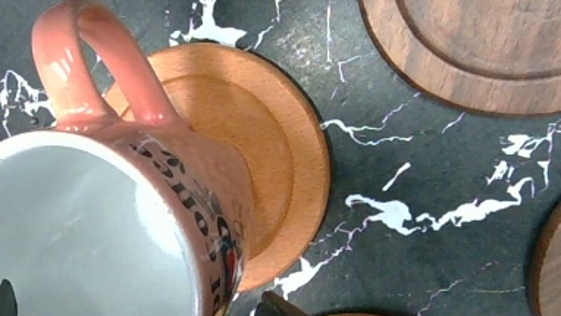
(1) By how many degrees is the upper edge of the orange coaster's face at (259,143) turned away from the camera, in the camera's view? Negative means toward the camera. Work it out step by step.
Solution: Normal (right, down, forward): x=-0.21, y=0.16, z=-0.96
Result: -8
